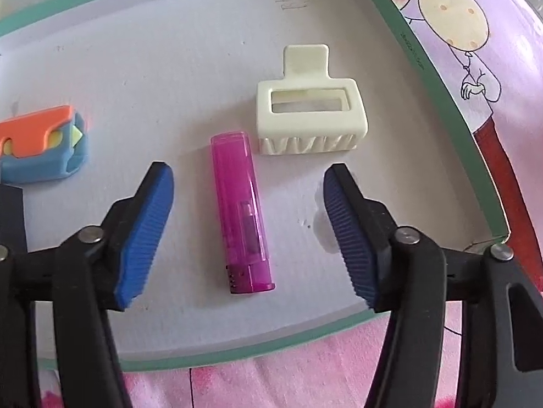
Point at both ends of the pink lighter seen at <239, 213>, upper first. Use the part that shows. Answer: <229, 132> and <251, 293>
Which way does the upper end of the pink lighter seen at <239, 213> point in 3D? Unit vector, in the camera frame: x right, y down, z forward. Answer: x=-0.17, y=-0.97, z=0.17
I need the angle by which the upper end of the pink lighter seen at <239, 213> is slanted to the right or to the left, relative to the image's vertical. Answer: left by 8°
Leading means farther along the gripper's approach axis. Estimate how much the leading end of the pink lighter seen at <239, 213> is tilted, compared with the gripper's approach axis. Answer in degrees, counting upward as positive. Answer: 44
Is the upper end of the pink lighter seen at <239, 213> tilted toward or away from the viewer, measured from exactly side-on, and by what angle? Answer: away by 10°
